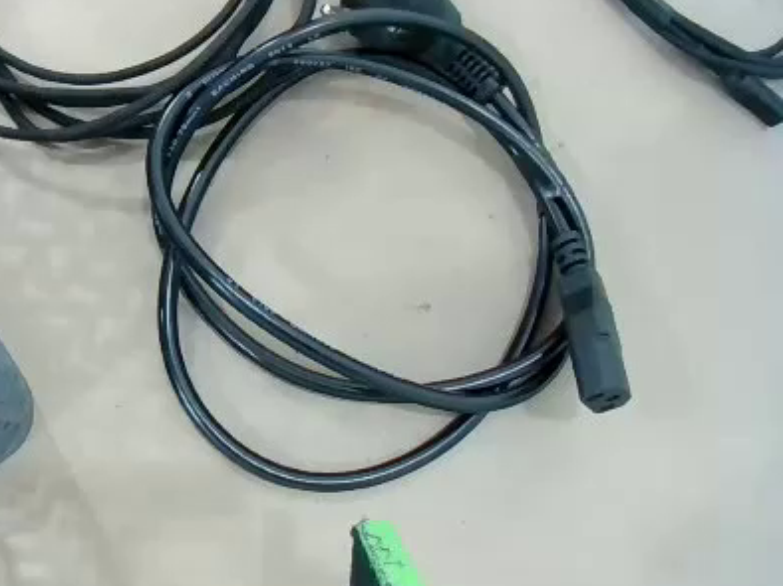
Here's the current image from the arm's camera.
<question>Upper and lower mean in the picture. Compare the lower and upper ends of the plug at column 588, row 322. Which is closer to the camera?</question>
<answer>the lower end</answer>
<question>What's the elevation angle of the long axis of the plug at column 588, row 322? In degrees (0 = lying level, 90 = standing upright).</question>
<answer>19°</answer>
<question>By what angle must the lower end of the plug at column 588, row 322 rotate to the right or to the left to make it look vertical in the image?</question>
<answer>turn it to the left by 13°</answer>
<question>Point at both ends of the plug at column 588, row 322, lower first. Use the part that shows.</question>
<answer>column 606, row 411 and column 565, row 235</answer>
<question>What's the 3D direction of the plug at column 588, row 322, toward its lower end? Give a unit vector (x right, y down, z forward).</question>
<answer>(0.10, 0.86, -0.50)</answer>
